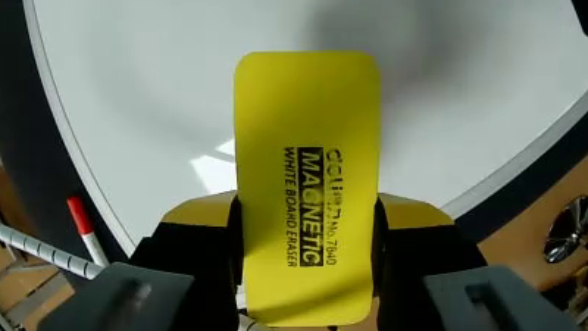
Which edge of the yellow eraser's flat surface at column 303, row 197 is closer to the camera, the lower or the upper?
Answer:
upper
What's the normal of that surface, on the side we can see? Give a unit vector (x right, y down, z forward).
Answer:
(-0.01, 0.20, -0.98)
